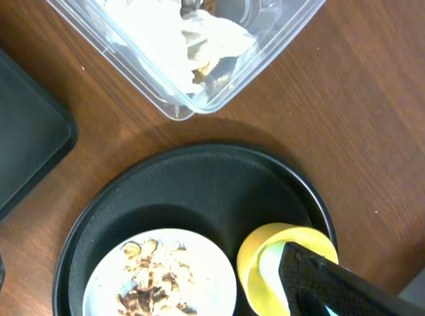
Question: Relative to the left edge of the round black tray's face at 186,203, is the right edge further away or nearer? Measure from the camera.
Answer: further away

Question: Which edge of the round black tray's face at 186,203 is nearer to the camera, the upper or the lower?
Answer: the upper edge

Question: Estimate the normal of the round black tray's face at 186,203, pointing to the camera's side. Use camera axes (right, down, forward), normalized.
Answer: [0.40, 0.14, -0.91]

